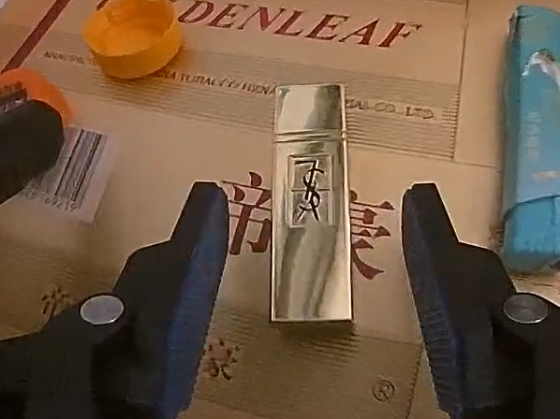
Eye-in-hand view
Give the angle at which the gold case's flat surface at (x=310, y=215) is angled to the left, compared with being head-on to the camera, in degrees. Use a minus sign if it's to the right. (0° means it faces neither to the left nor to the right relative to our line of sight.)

8

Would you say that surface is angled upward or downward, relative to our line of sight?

upward

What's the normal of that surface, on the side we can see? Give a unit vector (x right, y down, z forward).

(-0.18, -0.33, -0.93)

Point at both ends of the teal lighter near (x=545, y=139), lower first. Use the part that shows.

(x=540, y=274) and (x=541, y=3)

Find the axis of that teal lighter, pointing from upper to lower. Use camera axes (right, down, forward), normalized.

(-0.26, 0.89, -0.38)

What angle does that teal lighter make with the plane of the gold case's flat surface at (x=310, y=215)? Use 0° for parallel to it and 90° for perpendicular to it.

6°

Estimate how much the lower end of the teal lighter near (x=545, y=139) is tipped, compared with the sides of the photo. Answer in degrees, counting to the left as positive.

0

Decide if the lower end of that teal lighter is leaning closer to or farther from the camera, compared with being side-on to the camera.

closer to the camera

